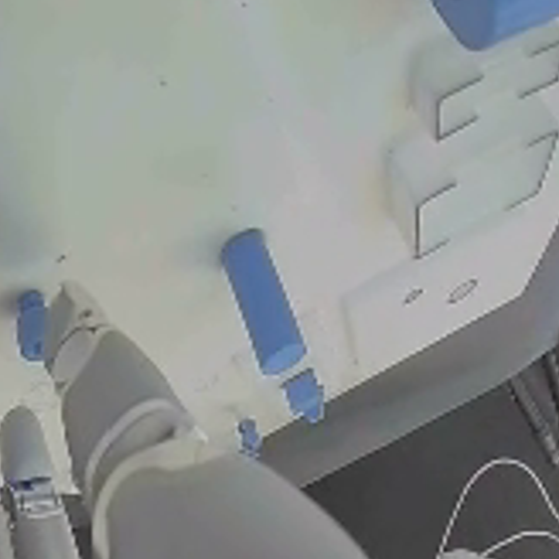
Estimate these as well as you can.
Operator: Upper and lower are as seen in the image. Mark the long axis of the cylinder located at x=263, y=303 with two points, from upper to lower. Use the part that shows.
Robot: x=238, y=237 and x=286, y=370
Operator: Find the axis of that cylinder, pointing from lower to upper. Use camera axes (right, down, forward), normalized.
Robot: (-0.37, -0.77, 0.52)
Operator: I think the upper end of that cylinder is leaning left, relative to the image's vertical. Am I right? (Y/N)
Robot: Y
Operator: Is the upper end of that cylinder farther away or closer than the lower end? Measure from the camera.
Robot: Farther away.
